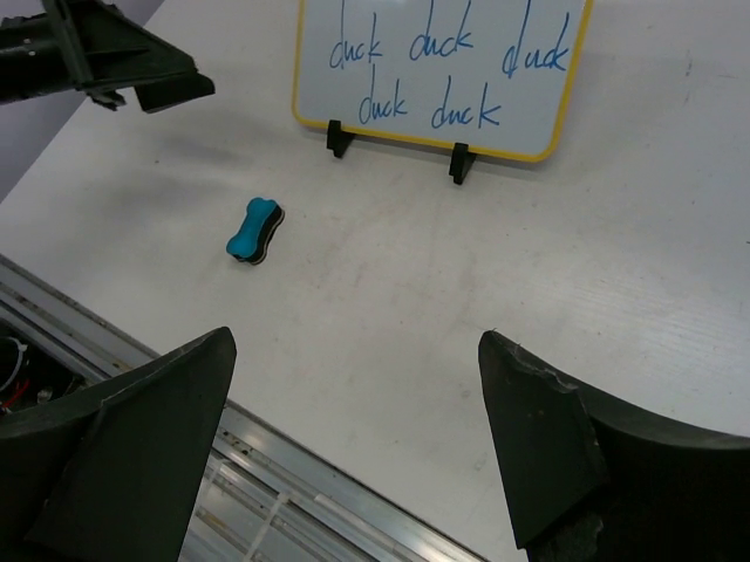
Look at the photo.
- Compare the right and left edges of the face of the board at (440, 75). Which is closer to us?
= Right
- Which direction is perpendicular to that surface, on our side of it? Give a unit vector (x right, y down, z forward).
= (-0.51, 0.20, -0.84)
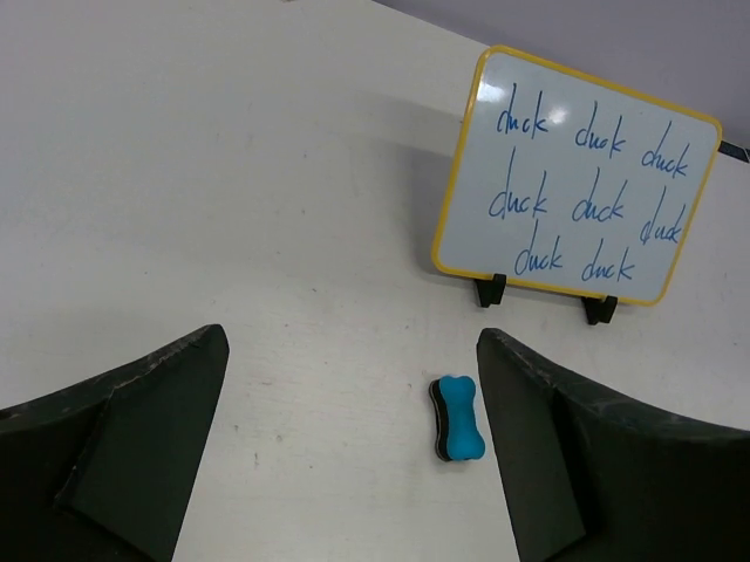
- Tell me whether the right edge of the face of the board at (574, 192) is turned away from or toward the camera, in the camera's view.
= Away
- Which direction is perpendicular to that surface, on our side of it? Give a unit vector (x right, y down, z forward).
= (0.26, 0.27, -0.93)
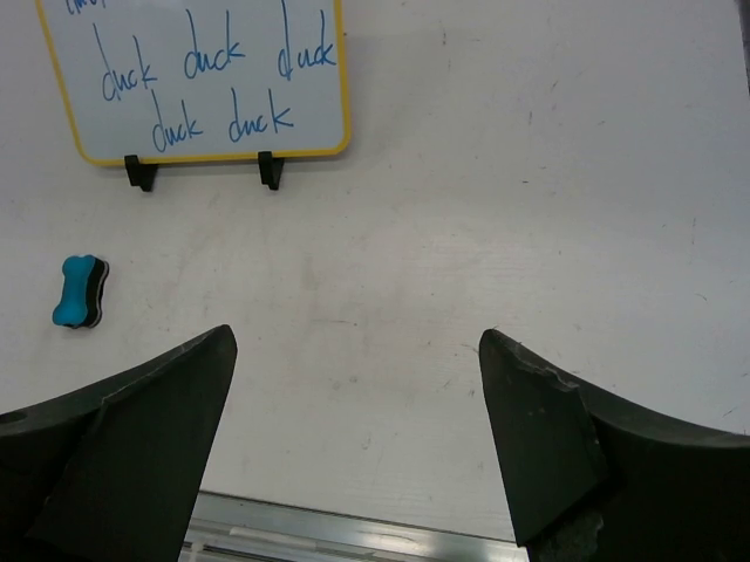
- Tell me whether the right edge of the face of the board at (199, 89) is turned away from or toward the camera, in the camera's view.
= Toward
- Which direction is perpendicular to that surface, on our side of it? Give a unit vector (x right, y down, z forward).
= (-0.20, 0.35, -0.91)
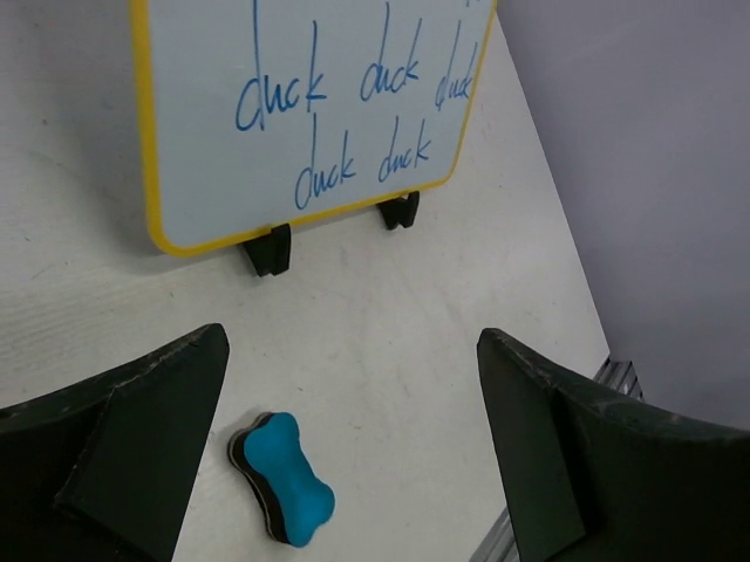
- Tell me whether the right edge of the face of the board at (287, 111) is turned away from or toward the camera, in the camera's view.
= Away
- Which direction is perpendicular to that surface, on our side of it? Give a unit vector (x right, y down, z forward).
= (0.78, 0.40, -0.49)
